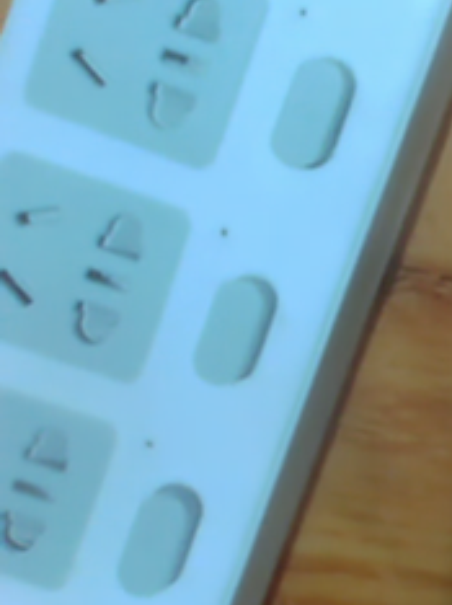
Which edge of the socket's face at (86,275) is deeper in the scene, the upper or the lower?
lower

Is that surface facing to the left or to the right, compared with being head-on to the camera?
left

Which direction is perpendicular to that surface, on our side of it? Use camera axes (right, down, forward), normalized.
(-0.37, 0.20, -0.91)

